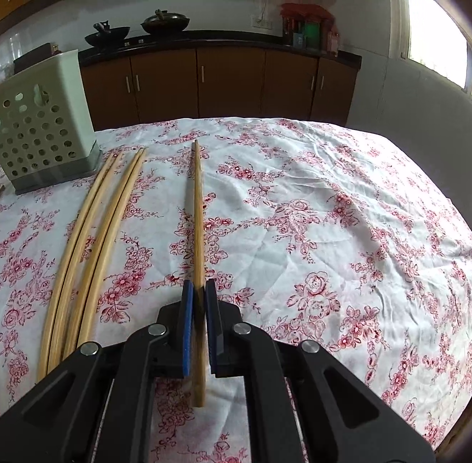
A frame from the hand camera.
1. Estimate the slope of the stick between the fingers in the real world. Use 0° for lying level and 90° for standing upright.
0 deg
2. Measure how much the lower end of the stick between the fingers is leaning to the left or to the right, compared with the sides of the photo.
0 deg
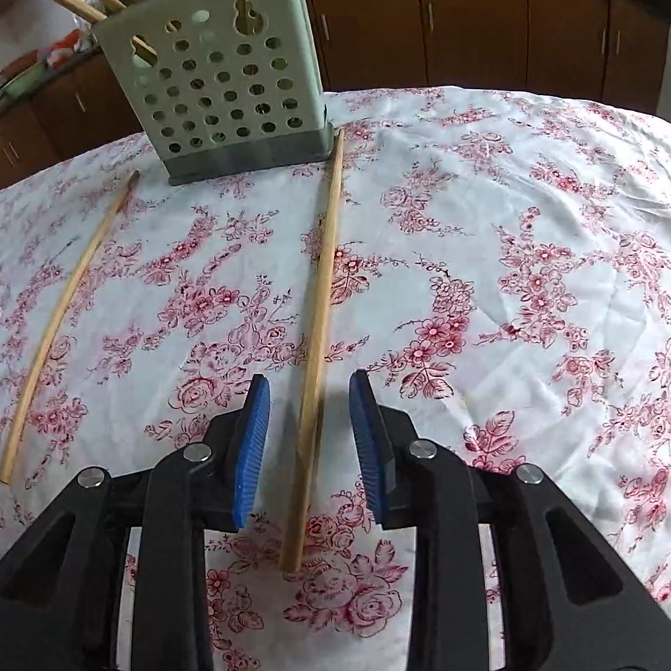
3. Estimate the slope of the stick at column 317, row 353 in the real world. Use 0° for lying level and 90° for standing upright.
1 deg
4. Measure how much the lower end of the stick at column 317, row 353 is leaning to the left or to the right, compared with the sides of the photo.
left by 6 deg
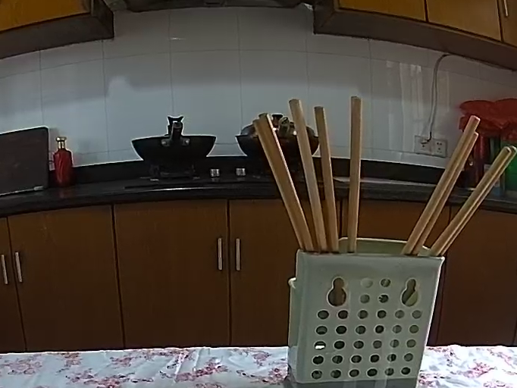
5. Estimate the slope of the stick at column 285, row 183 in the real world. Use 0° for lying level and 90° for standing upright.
62 deg
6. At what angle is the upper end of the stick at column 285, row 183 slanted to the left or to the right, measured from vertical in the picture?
left by 20 deg
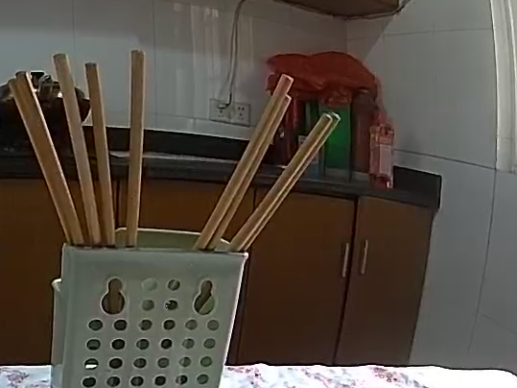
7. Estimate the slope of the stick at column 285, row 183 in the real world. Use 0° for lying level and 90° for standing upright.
59 deg
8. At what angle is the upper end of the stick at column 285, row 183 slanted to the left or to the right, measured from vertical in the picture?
right by 35 deg
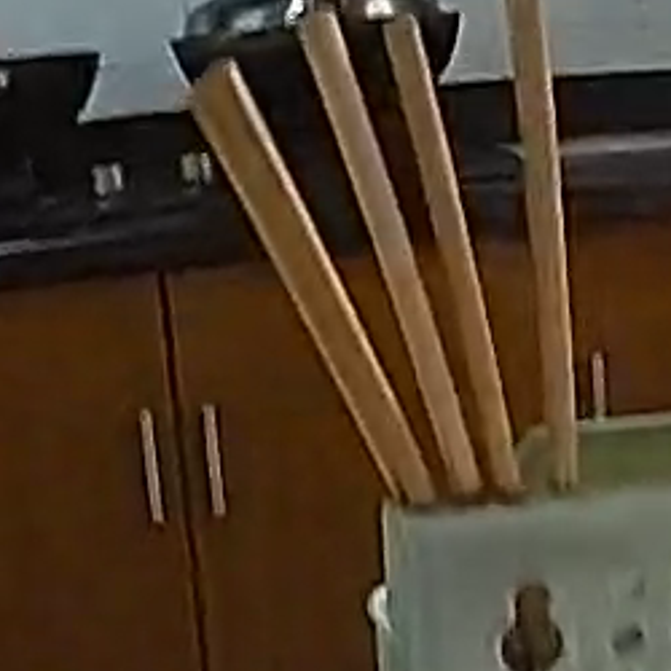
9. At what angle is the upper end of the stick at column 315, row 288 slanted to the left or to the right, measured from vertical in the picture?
left by 26 deg
